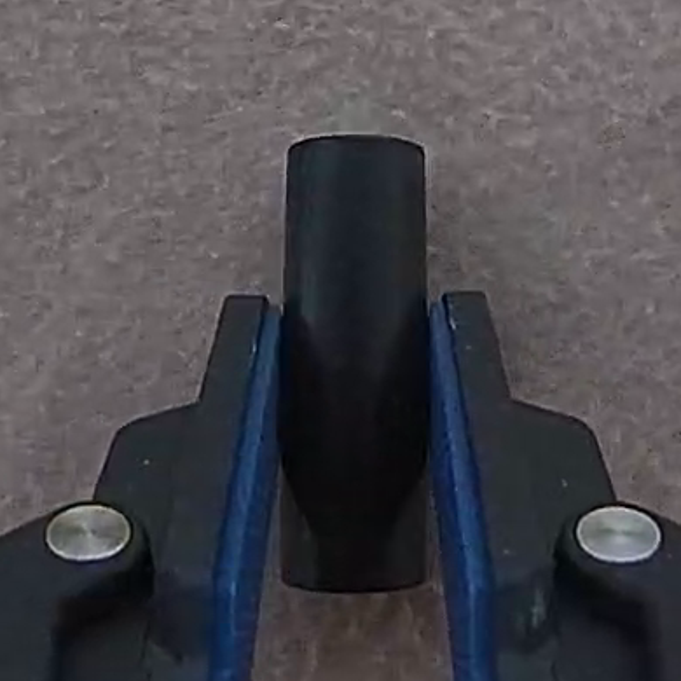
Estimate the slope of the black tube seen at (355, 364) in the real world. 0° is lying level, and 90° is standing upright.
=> 1°.
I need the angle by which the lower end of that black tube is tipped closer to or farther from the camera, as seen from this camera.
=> Closer by 1°.
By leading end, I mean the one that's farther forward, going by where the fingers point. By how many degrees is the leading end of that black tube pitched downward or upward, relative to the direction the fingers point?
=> Up by 58°.
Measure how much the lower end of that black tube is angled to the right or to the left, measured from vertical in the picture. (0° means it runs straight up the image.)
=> 0°.
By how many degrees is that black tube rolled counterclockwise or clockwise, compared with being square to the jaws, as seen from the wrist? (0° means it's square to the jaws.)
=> 0°.
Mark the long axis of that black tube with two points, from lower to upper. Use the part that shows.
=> (356, 594) and (354, 133)
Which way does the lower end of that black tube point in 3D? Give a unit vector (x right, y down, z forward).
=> x=0.00, y=1.00, z=-0.03
